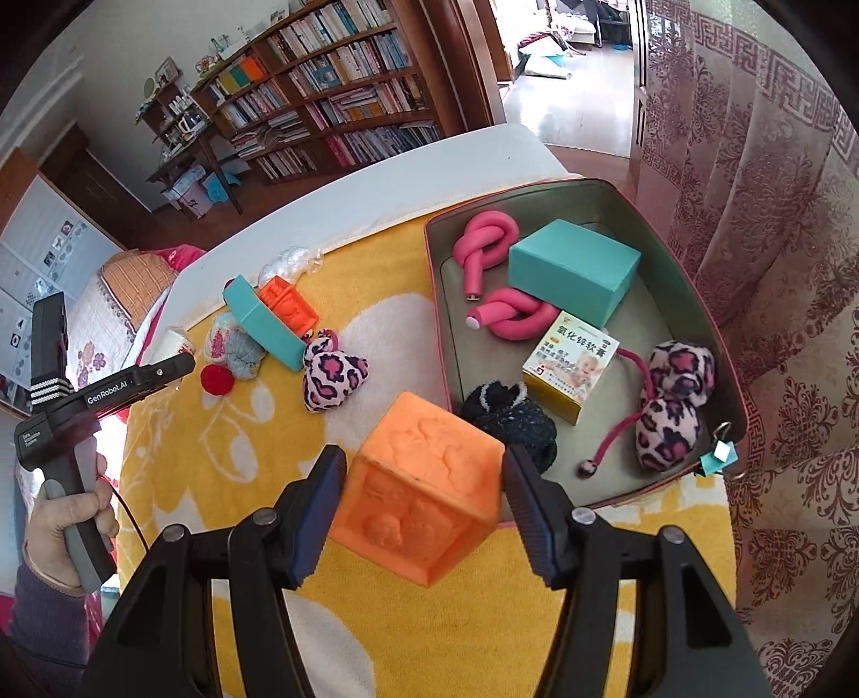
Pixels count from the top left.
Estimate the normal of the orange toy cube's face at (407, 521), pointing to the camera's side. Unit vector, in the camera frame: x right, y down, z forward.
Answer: [-0.21, 0.06, -0.98]
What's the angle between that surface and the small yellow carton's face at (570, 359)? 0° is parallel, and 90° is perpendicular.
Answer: 31°
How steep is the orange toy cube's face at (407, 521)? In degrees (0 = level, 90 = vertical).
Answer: 32°
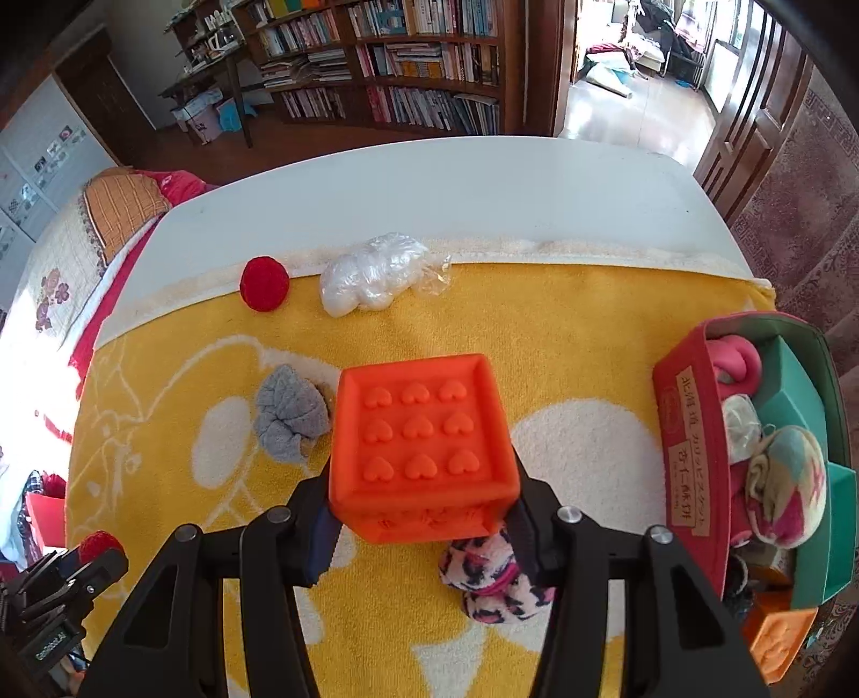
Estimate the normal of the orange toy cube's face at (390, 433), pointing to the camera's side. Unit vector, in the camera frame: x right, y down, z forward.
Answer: [-0.07, -0.68, -0.73]
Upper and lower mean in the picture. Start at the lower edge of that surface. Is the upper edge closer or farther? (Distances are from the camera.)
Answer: farther
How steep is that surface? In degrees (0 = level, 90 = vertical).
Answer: 17°
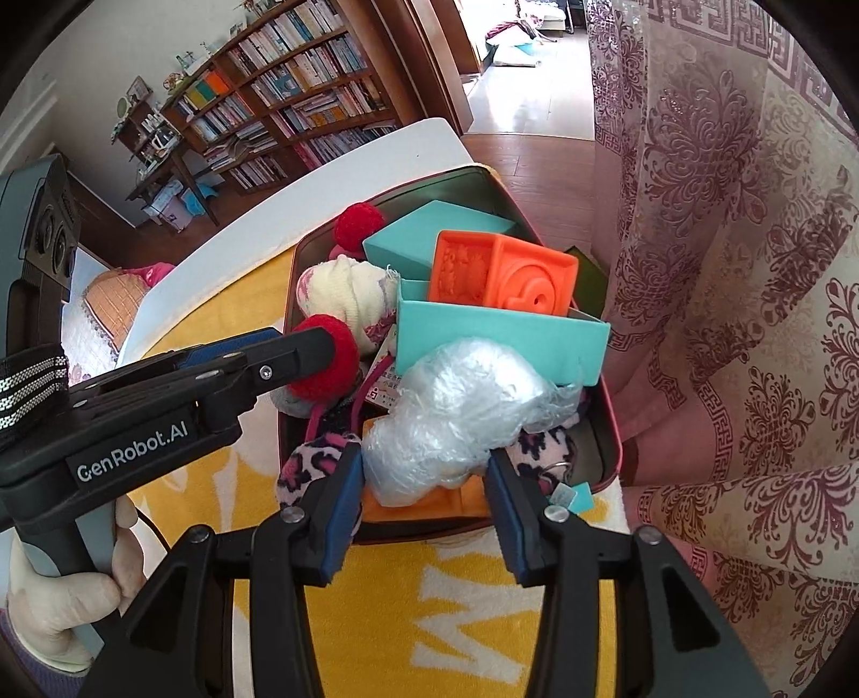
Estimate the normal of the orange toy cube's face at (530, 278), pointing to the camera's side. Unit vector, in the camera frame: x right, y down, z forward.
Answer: [0.43, 0.30, -0.85]
